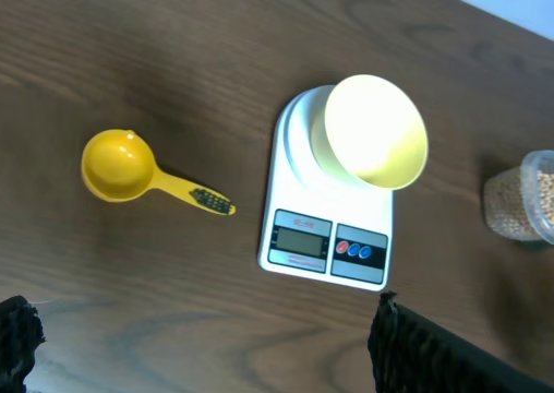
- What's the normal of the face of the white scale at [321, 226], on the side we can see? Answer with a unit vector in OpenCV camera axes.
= (0.45, -0.11, -0.89)
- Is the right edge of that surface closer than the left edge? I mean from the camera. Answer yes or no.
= No.
